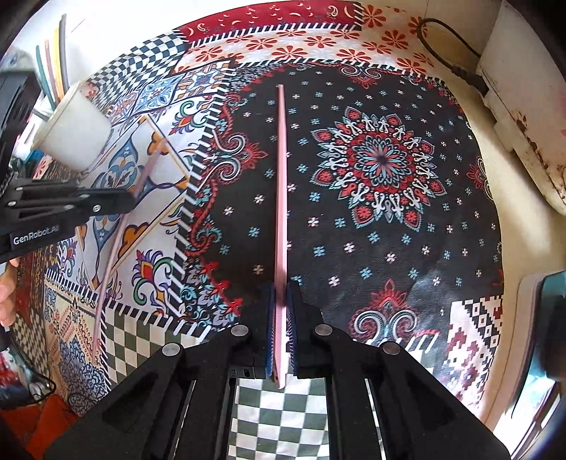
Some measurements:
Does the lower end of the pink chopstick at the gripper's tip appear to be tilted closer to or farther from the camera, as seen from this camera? closer to the camera
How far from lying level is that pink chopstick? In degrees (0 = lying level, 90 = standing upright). 2 degrees
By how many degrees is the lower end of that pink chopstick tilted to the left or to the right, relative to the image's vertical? 0 degrees
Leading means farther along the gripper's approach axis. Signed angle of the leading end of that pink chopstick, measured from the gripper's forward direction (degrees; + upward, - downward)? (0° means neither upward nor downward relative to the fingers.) 59
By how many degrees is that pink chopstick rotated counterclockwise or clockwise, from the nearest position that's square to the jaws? 1 degree clockwise
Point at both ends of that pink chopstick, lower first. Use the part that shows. (279, 388) and (281, 85)
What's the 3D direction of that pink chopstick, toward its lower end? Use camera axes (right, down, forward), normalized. [0.00, 0.96, -0.29]
